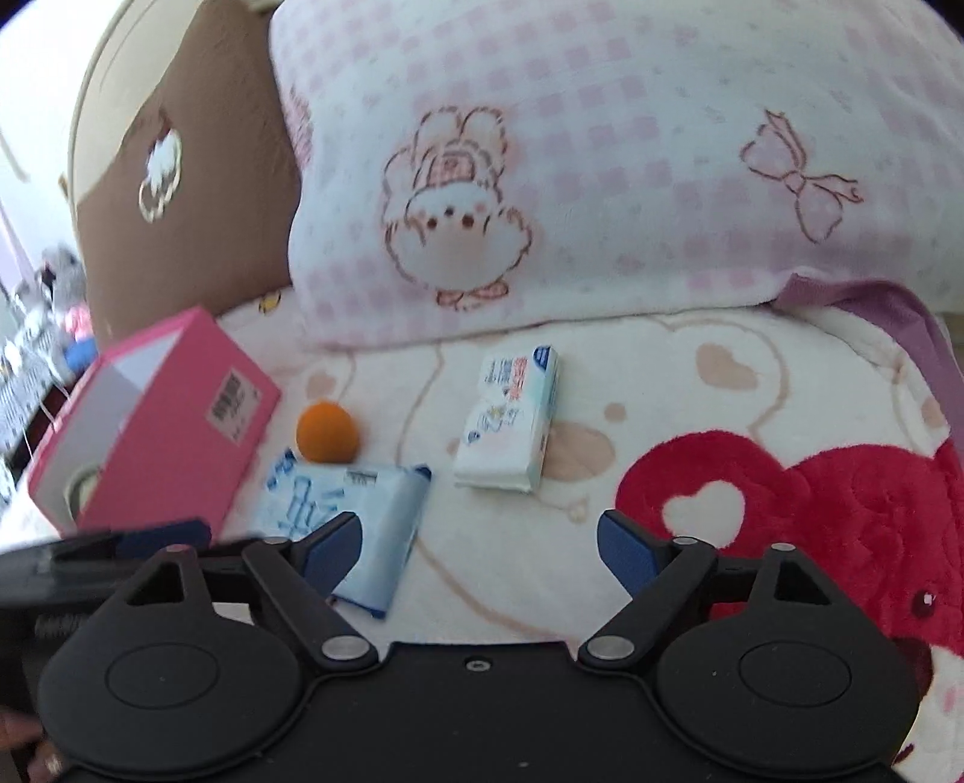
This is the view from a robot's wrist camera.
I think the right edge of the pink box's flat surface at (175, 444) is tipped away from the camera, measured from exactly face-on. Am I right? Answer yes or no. Yes.
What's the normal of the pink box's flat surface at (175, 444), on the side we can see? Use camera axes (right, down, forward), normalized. (0.91, -0.04, -0.42)
